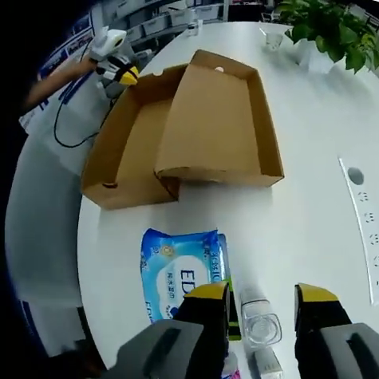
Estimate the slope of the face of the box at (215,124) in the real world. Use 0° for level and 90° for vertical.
31°.
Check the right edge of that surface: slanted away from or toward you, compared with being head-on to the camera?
Away.
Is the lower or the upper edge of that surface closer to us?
Lower.
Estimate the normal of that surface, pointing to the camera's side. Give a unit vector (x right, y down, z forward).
[0.26, -0.38, -0.89]
